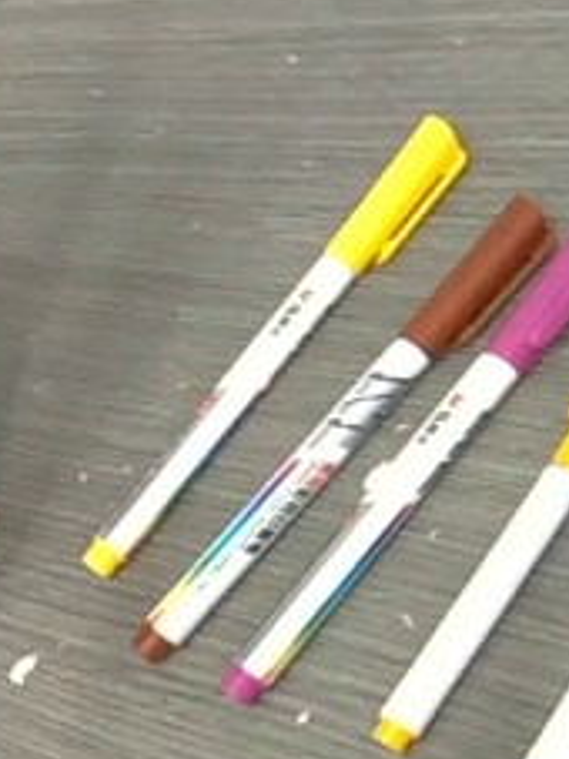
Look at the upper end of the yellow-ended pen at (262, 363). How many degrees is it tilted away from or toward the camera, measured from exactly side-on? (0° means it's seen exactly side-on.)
8° away from the camera
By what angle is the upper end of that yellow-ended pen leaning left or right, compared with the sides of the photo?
39° right
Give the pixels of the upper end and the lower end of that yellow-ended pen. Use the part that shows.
(454, 127) and (94, 570)
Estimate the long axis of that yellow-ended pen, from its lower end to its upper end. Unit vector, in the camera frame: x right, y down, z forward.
[0.61, -0.78, 0.13]
